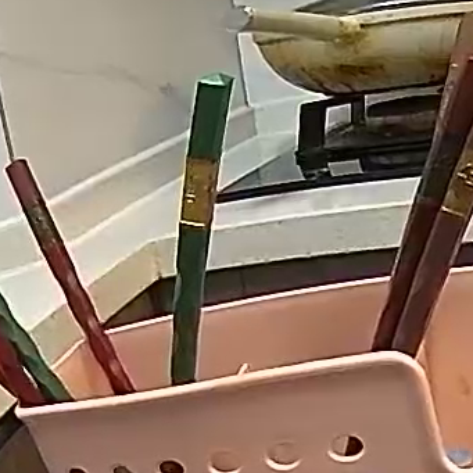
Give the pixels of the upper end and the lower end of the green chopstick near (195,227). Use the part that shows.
(216,73) and (183,383)
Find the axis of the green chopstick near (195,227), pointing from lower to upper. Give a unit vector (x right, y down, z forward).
(0.08, -0.87, -0.49)
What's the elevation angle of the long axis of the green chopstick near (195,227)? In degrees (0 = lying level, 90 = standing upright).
65 deg
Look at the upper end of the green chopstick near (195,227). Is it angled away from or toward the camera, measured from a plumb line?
toward
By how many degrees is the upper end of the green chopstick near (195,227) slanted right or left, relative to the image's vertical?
6 deg right
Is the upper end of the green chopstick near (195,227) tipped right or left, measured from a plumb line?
right
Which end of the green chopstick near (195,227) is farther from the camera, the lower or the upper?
lower
